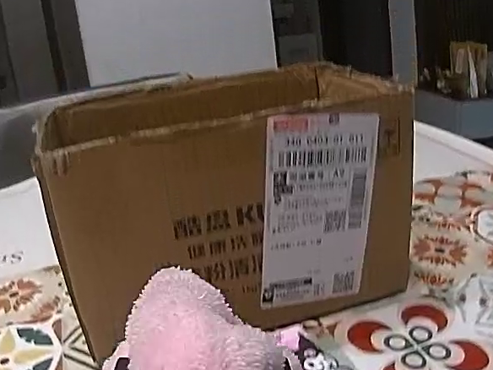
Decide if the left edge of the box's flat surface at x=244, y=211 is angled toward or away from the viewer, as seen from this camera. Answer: Toward the viewer
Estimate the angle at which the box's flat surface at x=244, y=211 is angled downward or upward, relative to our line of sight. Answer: 23 deg downward
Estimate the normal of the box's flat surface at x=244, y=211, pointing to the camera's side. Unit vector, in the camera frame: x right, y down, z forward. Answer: (0.30, 0.33, -0.90)
